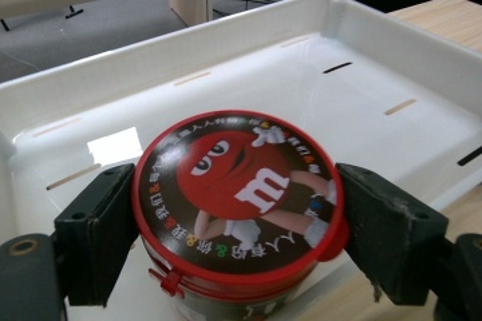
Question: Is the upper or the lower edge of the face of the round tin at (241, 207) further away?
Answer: upper

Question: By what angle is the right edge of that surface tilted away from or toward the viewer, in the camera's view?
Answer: 6 deg away

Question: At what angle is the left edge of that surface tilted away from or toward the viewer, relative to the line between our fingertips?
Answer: 0 deg

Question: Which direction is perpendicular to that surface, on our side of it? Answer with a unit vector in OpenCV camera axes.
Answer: [0.08, -0.62, -0.78]

